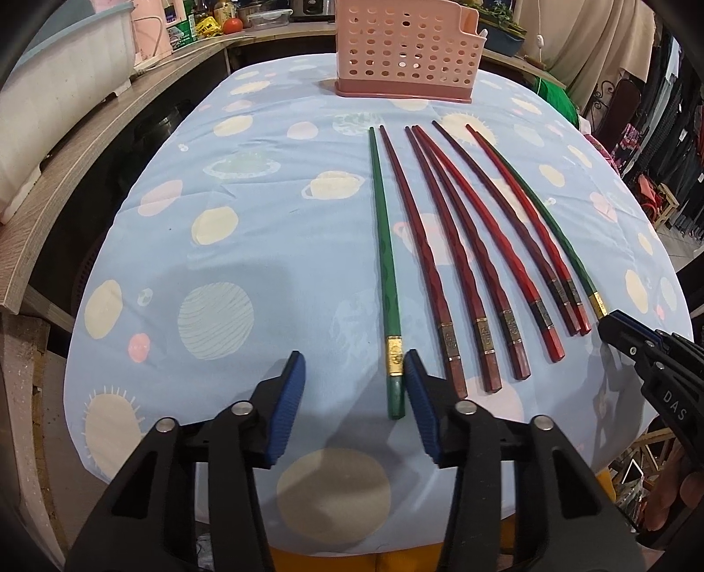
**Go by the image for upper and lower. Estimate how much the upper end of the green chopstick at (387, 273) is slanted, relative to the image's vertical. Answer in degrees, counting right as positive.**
-5

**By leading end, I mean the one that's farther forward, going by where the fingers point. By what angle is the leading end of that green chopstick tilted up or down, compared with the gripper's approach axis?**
Up by 46 deg.

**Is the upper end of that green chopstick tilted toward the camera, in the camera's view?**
Nope.

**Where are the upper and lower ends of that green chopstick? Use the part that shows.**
(370, 127) and (397, 419)

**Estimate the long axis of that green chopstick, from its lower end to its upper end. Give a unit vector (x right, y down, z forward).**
x=-0.01, y=-0.88, z=0.48

